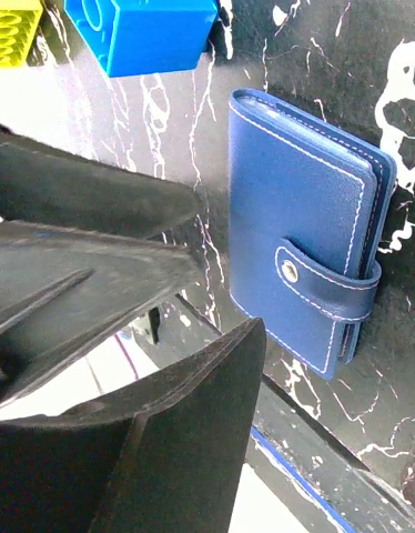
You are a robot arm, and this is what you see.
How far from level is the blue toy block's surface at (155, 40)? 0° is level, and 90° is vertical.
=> 89 deg
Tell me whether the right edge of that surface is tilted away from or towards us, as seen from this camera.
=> Away
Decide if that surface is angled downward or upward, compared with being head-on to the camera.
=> Down
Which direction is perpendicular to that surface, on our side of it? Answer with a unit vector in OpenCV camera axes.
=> x=0.53, y=0.82, z=-0.23
